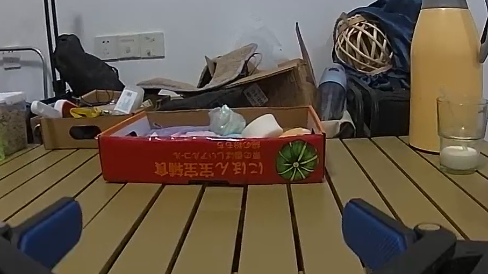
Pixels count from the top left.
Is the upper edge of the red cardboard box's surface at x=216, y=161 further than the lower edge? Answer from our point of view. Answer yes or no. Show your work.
Normal (right, down, forward): x=-0.08, y=0.29, z=-0.95
Result: No
